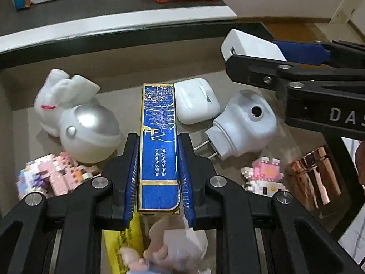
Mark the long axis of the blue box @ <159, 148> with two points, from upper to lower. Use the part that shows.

<159, 83> and <158, 212>

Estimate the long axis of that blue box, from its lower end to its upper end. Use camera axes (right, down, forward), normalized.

x=-0.05, y=-0.88, z=0.47

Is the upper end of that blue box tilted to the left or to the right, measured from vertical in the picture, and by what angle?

1° right.

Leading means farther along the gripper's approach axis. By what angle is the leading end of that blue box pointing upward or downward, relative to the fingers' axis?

33° up.

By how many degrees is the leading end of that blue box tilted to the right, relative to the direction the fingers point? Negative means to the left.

2

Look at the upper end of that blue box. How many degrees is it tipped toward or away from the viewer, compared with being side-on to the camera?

28° away.

